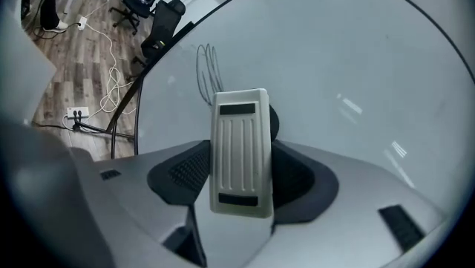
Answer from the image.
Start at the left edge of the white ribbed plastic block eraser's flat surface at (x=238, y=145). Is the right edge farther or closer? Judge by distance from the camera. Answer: Closer.
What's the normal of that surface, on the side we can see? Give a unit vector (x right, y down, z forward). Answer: [-0.26, -0.08, -0.96]
